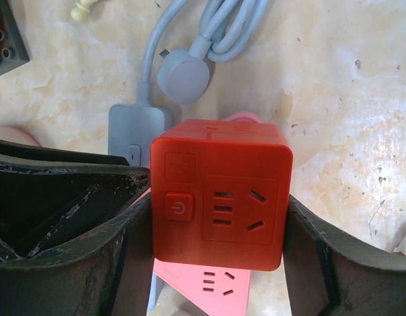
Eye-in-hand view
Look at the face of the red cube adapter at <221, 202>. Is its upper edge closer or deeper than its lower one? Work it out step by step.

Normal (right, down, forward): x=-0.14, y=0.22, z=-0.97
Result: closer

